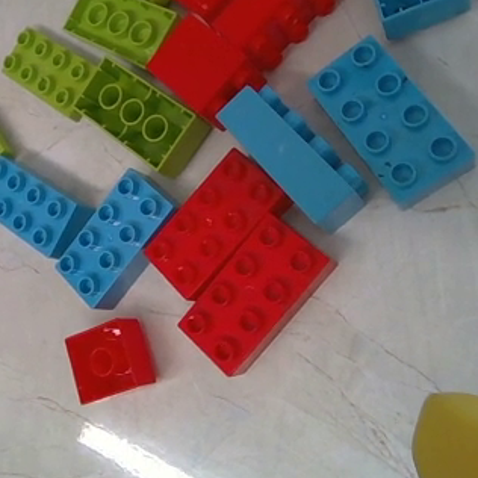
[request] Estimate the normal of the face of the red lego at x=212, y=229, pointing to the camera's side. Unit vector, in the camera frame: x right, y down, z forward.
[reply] x=-0.32, y=-0.10, z=-0.94
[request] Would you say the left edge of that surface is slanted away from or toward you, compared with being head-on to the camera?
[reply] Away.
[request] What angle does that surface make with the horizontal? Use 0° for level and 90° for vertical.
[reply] 1°.
